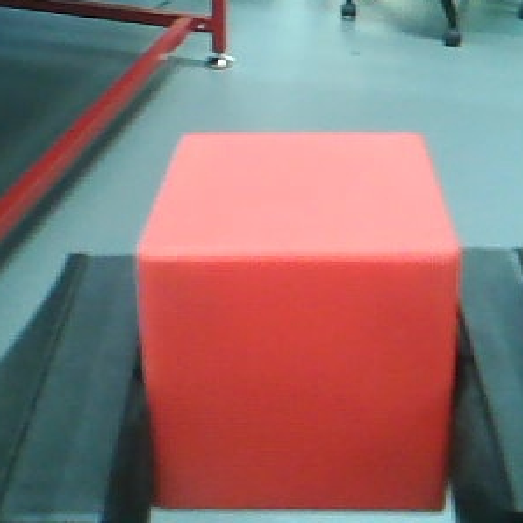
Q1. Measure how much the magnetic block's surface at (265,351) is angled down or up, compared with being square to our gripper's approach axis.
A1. 1° down

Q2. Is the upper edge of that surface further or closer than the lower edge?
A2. closer

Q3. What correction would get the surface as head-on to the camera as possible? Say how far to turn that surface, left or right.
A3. 0°

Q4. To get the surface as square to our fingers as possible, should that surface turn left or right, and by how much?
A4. turn it 1° left

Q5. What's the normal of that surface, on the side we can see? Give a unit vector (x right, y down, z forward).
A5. (0.00, 0.56, -0.83)

